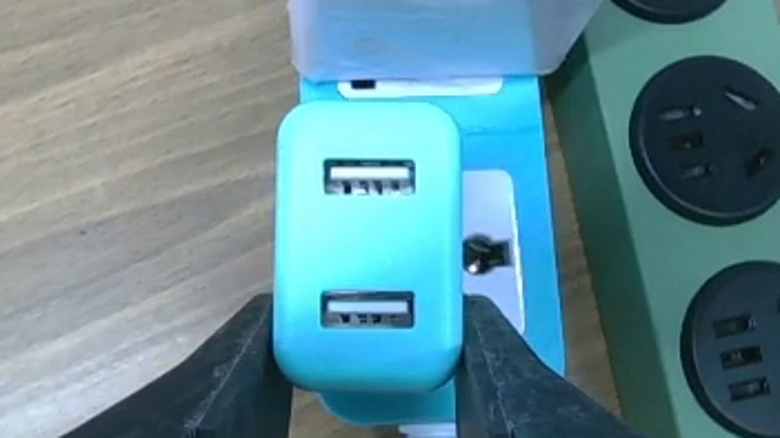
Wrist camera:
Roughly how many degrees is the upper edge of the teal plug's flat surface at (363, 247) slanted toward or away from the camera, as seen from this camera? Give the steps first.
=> Normal (right, down, forward): x=0.03, y=-0.11, z=-0.99
Result: Away by 4°
